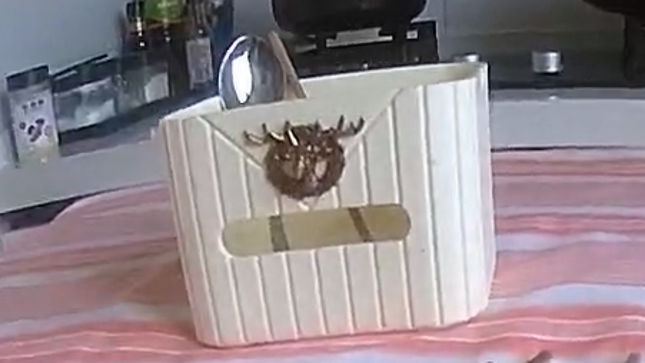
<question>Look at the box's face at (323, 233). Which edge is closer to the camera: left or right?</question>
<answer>The right edge</answer>
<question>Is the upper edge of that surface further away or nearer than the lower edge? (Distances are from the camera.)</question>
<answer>Nearer</answer>
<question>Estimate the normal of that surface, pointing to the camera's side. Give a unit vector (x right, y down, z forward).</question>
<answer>(-0.23, 0.22, -0.95)</answer>
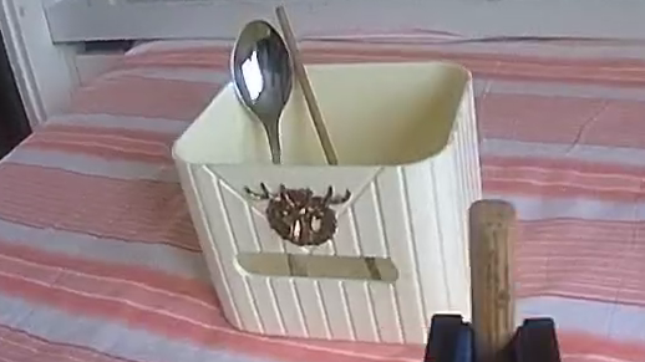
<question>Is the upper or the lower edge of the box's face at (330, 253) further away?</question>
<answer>The lower edge</answer>
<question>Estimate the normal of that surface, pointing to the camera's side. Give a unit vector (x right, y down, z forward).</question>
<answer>(-0.29, 0.55, -0.79)</answer>
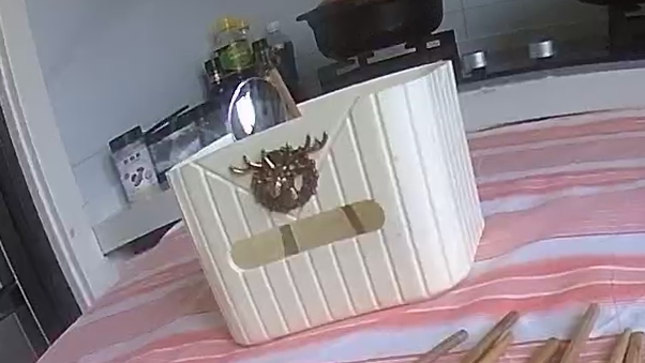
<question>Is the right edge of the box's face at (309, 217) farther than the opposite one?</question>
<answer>No</answer>
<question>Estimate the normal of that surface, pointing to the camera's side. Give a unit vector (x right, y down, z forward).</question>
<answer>(-0.30, 0.29, -0.91)</answer>
